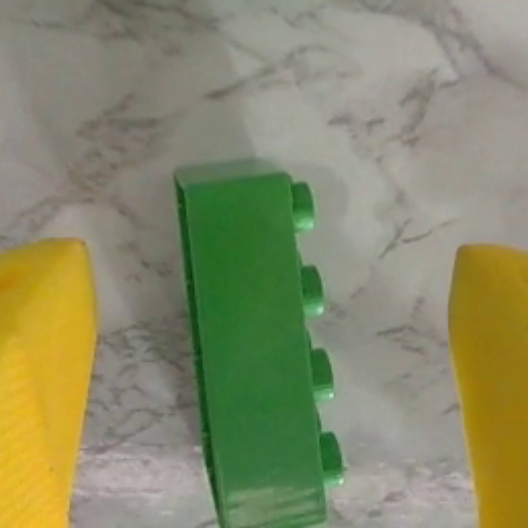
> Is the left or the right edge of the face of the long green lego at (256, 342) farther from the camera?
Right.
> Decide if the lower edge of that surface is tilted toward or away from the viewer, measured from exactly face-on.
Away.
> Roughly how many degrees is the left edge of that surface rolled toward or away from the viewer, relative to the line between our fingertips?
11 deg toward.
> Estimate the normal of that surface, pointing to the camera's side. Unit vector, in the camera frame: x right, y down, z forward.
(0.17, 0.22, -0.96)
